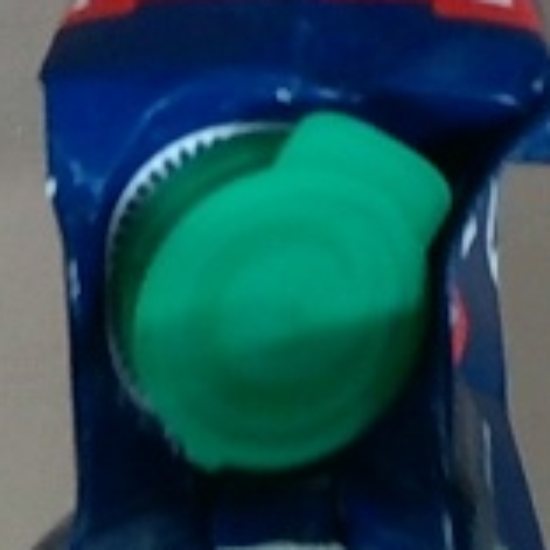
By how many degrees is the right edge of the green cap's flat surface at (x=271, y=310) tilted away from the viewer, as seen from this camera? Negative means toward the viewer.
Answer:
4
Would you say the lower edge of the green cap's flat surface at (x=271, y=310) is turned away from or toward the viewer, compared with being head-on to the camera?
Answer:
Away.
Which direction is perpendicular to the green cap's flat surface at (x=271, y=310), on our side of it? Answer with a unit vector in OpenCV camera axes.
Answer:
(0.06, 0.36, -0.93)
